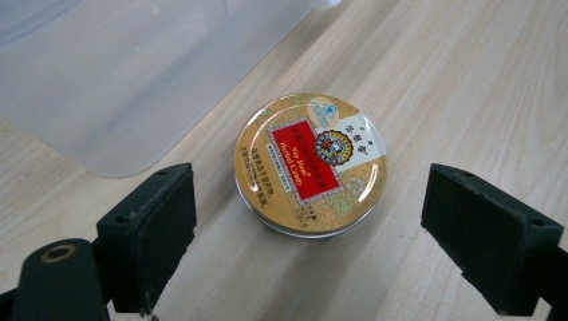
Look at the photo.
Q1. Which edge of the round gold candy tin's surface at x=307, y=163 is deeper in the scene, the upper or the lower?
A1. Upper

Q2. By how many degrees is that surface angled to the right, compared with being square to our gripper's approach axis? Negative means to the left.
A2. 1

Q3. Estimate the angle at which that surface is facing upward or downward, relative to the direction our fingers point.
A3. 42 degrees up

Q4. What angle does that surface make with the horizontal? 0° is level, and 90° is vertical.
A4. 0 degrees

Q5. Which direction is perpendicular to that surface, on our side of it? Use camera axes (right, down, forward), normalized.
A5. (0.01, -0.41, -0.91)

